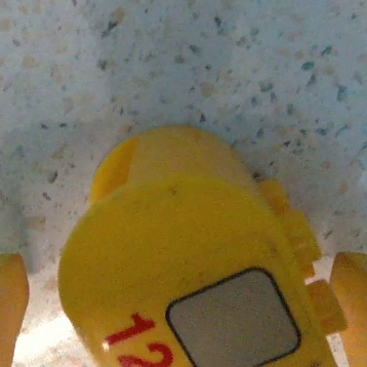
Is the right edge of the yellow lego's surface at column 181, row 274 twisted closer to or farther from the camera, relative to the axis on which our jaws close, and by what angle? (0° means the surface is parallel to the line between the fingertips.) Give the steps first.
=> Normal (right, down, forward): (0.05, 0.35, -0.94)
Line between the fingertips: (1.00, -0.01, 0.02)
Result: Farther from the camera by 1 deg.
